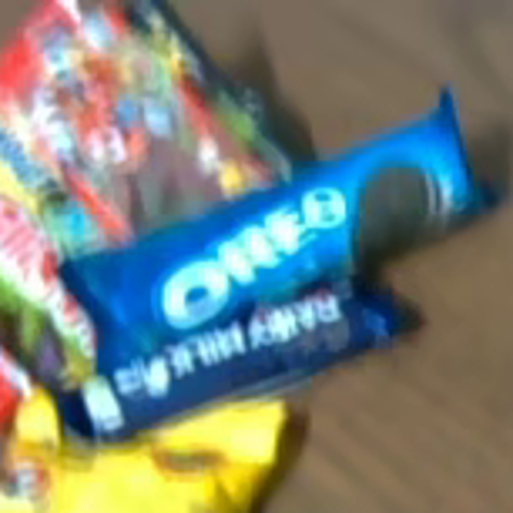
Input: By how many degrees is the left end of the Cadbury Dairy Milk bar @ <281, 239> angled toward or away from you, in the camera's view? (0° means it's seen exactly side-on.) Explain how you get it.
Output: Ends: left <77, 325>; right <476, 159>
Axis, right to left (right, down, forward): (-0.91, 0.41, -0.08)
Result: 6° toward.
